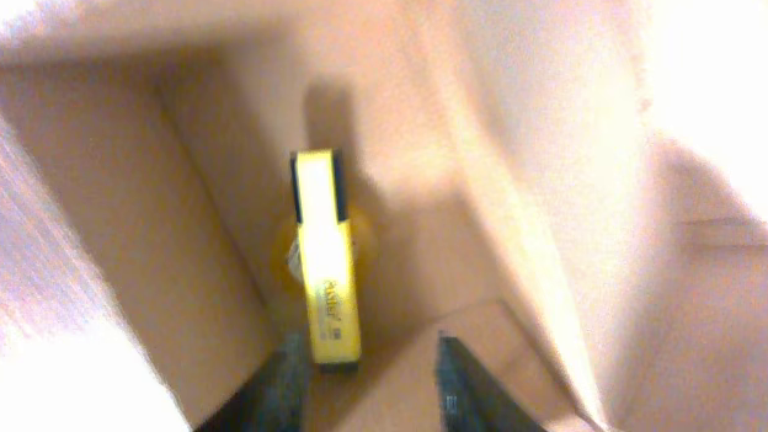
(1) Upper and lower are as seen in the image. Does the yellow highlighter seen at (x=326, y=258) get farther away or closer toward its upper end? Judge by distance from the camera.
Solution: closer
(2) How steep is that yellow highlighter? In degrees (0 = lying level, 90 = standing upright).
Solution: 0 deg
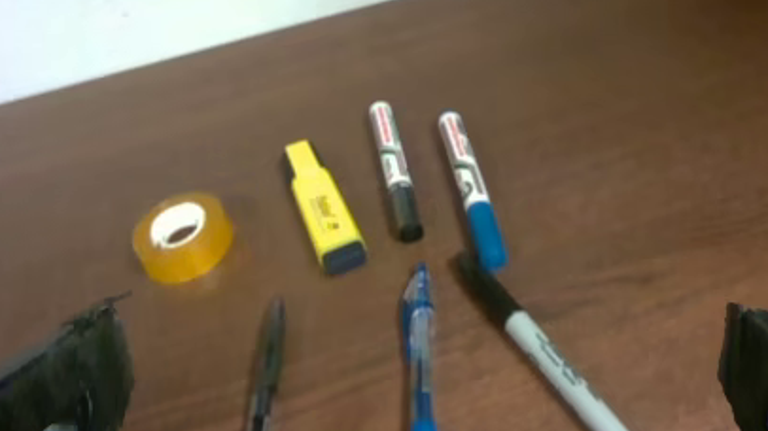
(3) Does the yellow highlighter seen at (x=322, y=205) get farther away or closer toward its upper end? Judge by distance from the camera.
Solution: farther away
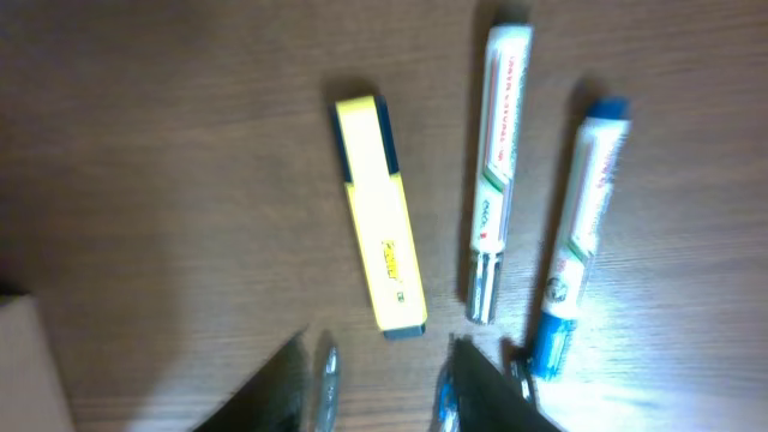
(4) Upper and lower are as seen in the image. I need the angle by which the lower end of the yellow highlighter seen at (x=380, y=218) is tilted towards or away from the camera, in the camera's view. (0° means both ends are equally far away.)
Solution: away by 22 deg
